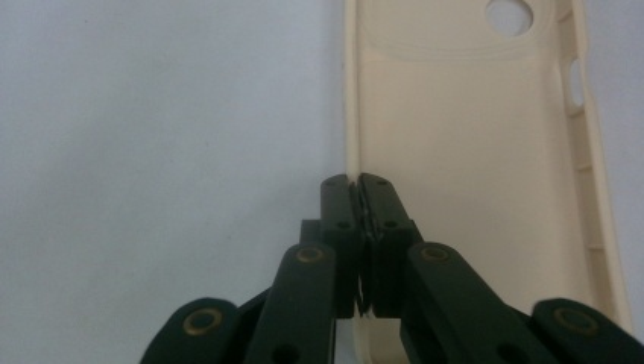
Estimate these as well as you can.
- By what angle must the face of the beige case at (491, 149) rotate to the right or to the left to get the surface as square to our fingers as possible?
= turn it 2 degrees to the left
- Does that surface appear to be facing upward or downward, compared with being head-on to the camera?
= upward
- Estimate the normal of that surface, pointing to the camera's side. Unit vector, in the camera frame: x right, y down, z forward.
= x=0.03, y=-0.13, z=-0.99
